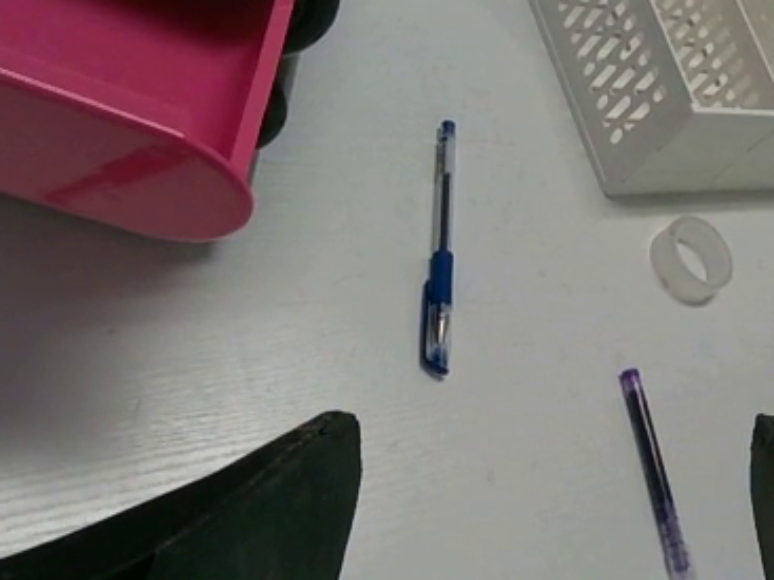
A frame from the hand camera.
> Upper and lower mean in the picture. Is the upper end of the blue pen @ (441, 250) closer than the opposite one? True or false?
false
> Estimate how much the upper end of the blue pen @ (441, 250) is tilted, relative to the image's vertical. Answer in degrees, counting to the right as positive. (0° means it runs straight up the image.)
3
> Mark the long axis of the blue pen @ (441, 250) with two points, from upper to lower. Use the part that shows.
(448, 120) and (434, 376)
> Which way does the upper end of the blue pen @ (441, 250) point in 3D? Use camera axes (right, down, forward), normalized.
x=0.08, y=-0.87, z=0.49
